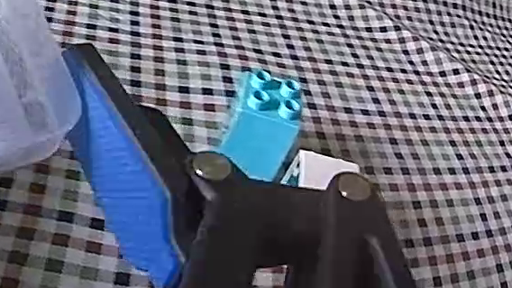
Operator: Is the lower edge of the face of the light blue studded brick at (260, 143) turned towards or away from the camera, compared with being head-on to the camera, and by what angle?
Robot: away from the camera by 36°
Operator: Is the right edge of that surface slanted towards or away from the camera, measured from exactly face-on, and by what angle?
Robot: towards the camera by 4°
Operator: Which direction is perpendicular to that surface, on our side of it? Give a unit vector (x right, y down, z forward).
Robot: (-0.07, 0.59, -0.81)
